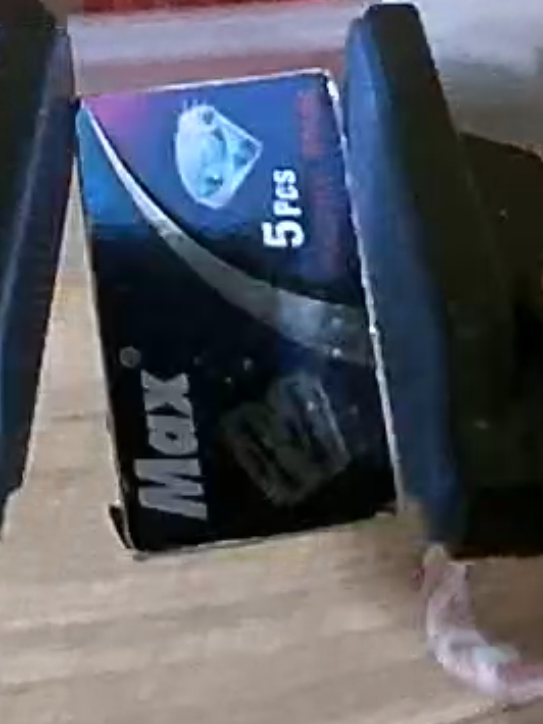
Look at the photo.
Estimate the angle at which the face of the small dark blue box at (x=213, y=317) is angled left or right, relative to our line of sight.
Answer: 4° right
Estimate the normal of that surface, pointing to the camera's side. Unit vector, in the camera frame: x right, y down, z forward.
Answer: (0.11, 0.02, -0.99)
